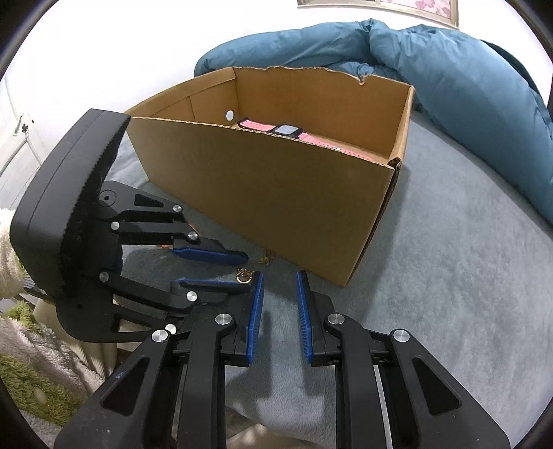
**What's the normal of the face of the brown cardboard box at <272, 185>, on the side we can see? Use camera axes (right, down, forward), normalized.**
x=-0.55, y=0.69, z=-0.48

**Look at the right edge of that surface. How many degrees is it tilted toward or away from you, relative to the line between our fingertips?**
toward me by 32°

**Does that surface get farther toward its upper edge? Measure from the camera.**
no

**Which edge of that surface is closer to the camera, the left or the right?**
the right edge

